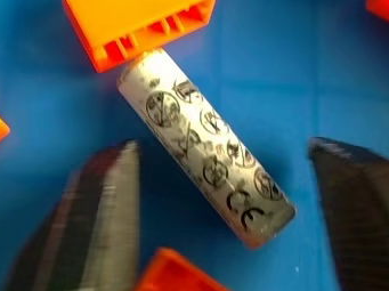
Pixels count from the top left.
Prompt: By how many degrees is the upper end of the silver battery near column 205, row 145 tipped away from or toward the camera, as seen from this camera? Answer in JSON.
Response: {"direction": "away", "degrees": 4}

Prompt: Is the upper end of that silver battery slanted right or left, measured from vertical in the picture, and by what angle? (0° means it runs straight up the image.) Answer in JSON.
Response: {"direction": "left", "degrees": 38}

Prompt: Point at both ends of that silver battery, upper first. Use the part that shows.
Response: column 137, row 58 and column 275, row 235

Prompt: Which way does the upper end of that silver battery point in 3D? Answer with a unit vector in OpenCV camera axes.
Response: [-0.61, -0.79, 0.08]

